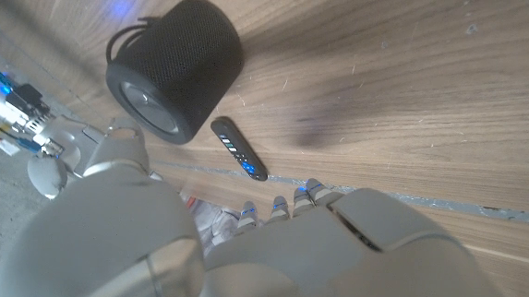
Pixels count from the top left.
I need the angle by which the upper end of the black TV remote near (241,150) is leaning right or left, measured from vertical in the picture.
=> left by 37 degrees
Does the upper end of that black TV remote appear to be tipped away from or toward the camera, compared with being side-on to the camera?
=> toward
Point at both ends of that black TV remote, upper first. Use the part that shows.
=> (216,118) and (264,181)
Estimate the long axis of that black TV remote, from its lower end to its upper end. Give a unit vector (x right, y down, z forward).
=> x=-0.48, y=-0.67, z=-0.56
